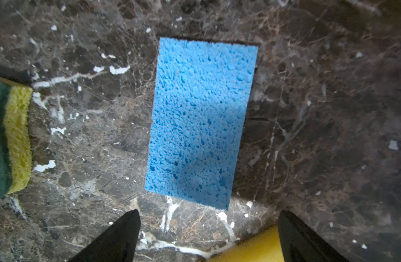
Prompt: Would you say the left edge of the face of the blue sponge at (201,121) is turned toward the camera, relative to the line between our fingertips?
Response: no

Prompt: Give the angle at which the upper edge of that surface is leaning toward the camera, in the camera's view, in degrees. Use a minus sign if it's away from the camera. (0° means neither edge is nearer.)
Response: 2

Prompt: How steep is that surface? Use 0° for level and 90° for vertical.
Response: 0 deg

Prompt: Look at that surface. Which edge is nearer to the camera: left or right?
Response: the right edge

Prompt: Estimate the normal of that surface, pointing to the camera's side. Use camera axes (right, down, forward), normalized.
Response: (-0.21, 0.08, -0.97)

